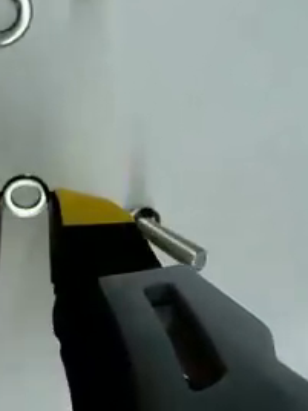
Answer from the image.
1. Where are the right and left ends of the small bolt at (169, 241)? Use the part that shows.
(204, 266) and (134, 213)
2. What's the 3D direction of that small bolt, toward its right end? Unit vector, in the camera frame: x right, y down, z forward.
[0.40, 0.25, -0.88]
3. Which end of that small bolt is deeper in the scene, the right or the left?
left
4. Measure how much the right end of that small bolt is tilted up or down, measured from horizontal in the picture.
37 degrees down
